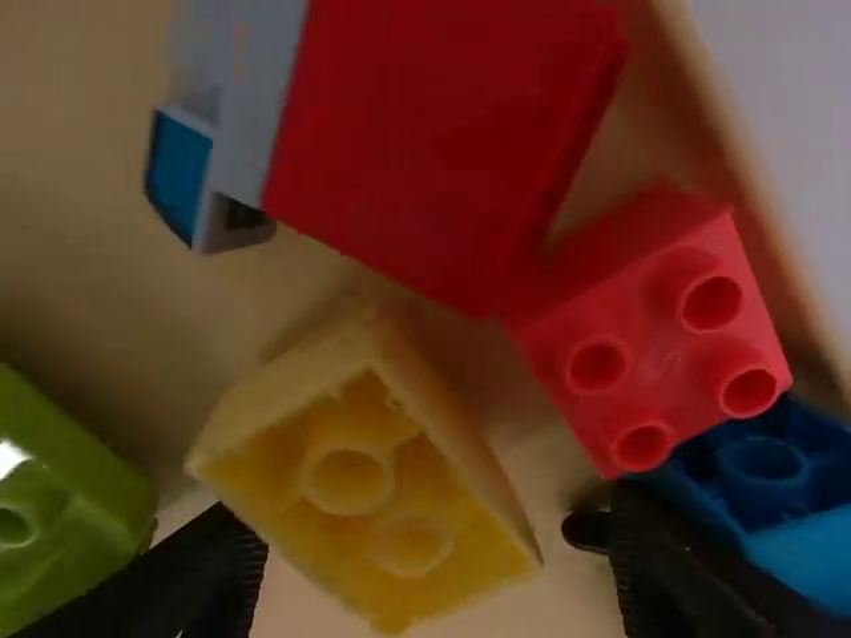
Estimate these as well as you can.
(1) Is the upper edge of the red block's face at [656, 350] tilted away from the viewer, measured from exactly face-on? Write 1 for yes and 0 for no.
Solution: 0
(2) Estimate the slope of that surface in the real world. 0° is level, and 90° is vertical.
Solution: 7°
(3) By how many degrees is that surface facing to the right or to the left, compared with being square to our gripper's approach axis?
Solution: 0°
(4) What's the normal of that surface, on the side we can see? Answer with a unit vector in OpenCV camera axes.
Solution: (-0.02, 0.32, -0.95)
